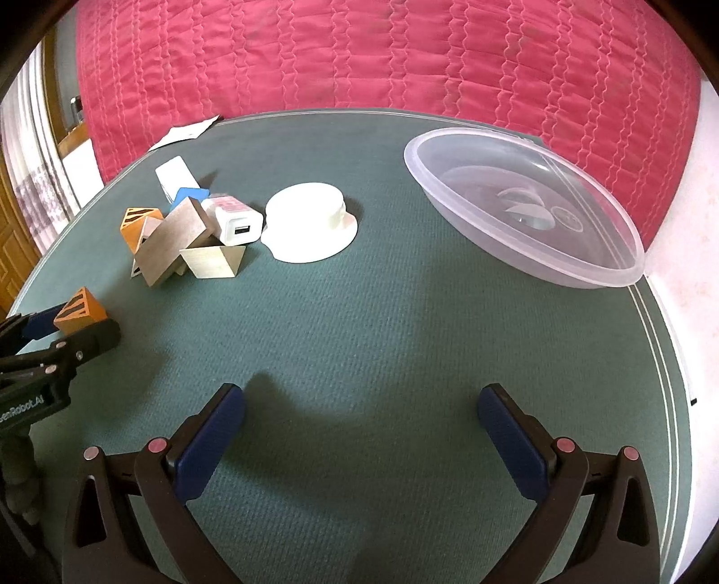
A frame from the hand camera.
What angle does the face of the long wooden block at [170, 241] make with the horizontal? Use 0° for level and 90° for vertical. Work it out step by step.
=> Normal (right, down, forward): (0.04, 0.11, -0.99)
Up: (-0.01, -0.63, -0.77)
Result: 46 degrees
